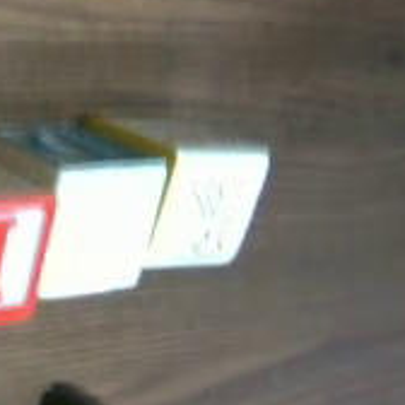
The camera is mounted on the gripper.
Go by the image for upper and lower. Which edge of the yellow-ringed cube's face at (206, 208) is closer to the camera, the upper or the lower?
Upper.
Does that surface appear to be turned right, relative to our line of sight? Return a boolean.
True
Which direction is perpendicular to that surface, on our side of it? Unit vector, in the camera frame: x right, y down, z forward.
x=0.73, y=0.38, z=-0.56
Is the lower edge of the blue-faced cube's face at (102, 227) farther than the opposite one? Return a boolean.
True
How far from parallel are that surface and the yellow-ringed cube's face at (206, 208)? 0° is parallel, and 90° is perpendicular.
1°.
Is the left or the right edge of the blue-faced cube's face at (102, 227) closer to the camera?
Left.
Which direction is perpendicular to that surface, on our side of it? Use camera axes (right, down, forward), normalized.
x=0.75, y=0.36, z=-0.56
